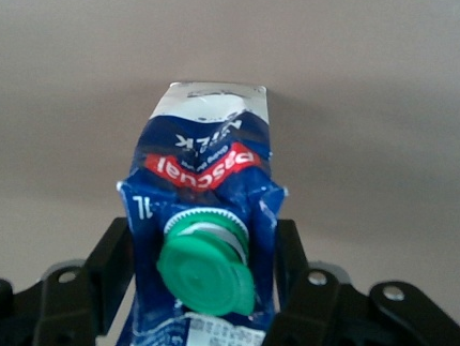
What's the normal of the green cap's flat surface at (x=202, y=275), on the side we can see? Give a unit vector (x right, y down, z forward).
[-0.25, 0.49, -0.84]
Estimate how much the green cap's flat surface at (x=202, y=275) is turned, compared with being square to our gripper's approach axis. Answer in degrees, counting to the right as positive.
-15
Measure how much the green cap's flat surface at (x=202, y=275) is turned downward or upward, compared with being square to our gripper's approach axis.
Down by 12°
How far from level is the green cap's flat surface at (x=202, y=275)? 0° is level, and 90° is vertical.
14°
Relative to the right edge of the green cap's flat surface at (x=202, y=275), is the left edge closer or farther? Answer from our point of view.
Farther
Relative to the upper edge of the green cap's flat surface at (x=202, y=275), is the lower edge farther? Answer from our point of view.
Yes
